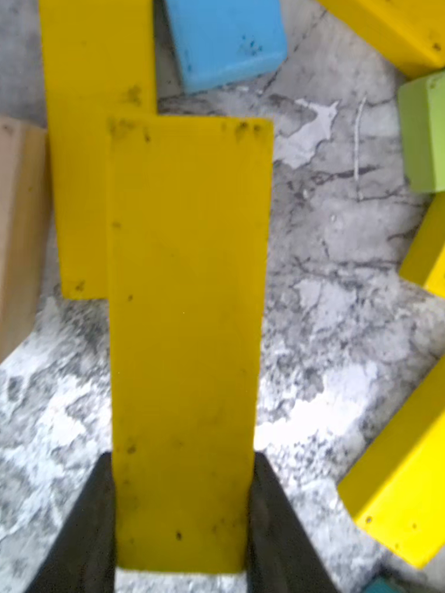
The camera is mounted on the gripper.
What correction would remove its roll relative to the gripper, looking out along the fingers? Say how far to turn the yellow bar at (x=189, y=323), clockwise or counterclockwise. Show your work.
Ends: upper (x=196, y=116); lower (x=181, y=572)
Axis, lower to upper (right, down, forward): (0.06, -0.95, -0.29)
Fingers: (-0.11, -0.55, 0.83)
Result: Turn it 2° CCW
